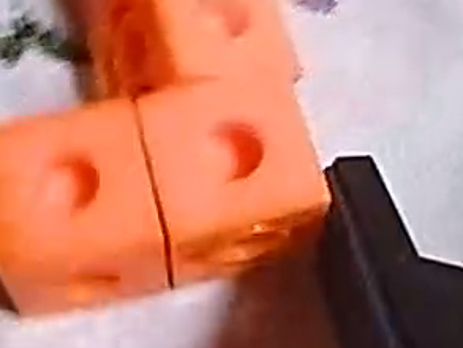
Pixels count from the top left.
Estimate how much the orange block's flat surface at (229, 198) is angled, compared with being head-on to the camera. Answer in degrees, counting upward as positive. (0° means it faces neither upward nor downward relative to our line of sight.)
18

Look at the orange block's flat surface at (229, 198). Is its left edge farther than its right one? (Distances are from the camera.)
No

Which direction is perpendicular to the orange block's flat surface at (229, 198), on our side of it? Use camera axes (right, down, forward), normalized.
(0.16, -0.34, -0.93)

